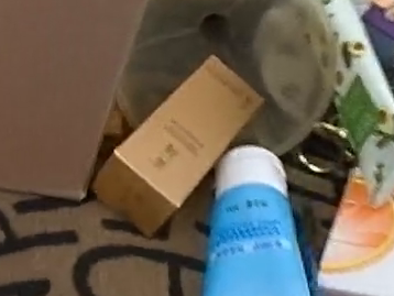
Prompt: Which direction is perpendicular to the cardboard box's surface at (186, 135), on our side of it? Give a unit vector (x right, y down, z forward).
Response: (0.46, -0.57, -0.68)

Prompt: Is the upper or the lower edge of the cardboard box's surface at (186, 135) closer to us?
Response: The lower edge.

